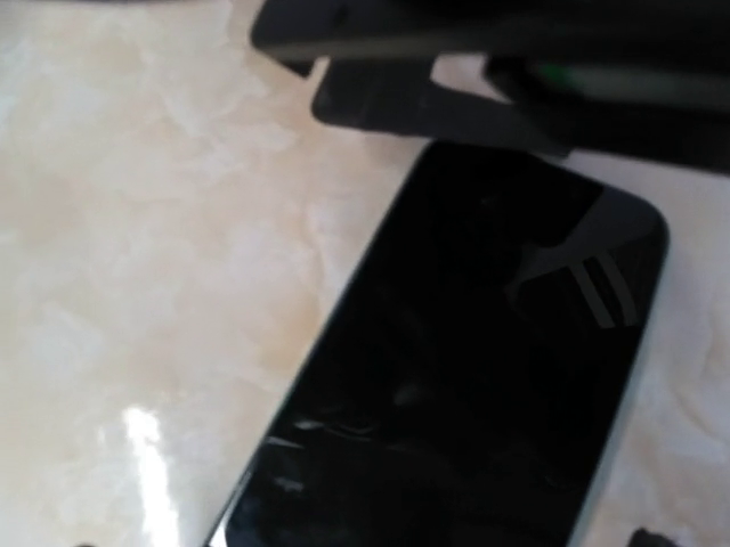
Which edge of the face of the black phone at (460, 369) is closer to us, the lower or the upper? the lower edge
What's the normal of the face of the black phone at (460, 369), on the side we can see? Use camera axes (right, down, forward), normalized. (-0.01, -0.37, -0.93)
